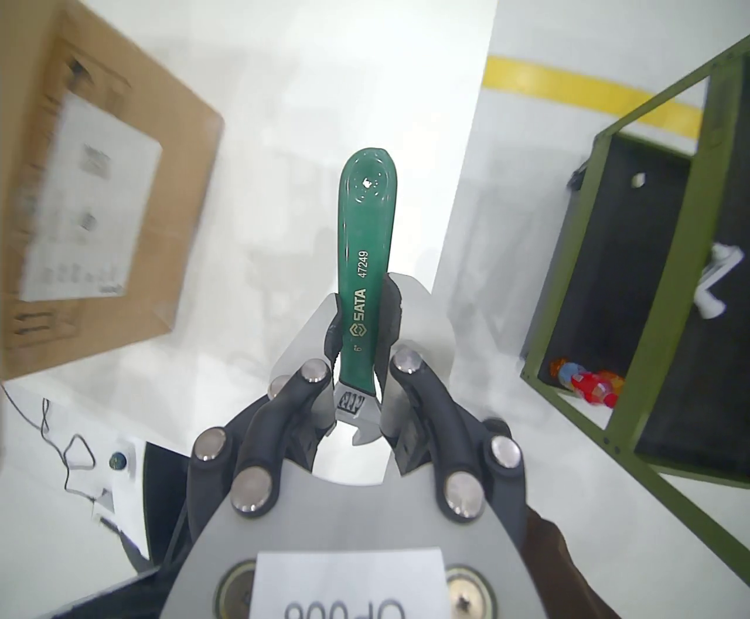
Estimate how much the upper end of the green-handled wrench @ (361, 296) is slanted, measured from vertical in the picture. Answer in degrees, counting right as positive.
3

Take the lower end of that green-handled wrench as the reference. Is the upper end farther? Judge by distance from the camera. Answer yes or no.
no

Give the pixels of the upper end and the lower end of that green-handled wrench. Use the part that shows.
(369, 147) and (352, 444)

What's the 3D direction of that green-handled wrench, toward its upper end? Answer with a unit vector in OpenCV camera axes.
[0.07, -0.93, -0.37]

